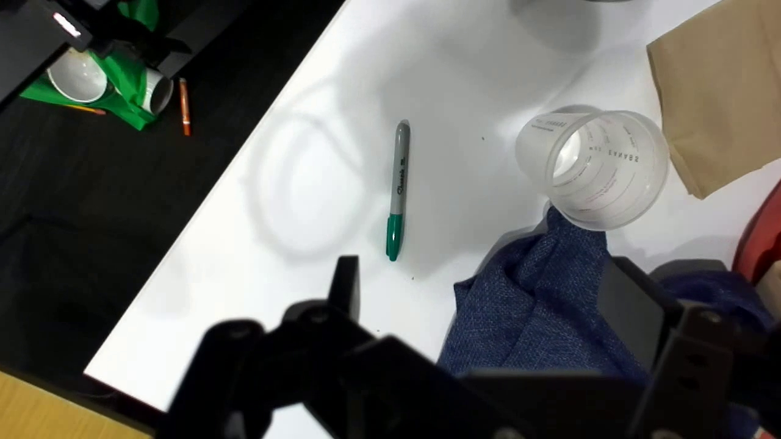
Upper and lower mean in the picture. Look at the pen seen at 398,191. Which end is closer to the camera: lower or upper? The upper end
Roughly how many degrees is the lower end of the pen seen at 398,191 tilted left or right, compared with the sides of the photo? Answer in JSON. {"direction": "left", "degrees": 5}
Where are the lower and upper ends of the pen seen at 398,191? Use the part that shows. 392,260 and 404,119
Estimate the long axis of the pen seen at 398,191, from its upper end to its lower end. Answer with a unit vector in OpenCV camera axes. x=-0.08, y=0.97, z=0.25
